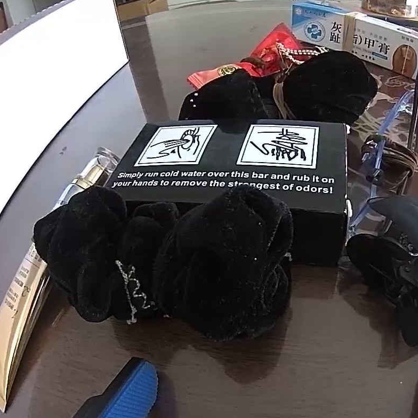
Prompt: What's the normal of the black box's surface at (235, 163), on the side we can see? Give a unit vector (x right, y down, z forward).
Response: (-0.20, -0.67, -0.72)

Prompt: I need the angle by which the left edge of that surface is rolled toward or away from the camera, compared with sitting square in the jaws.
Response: 1° away

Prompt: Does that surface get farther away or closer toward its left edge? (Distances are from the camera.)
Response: Farther away

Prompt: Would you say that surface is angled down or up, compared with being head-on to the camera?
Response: Up

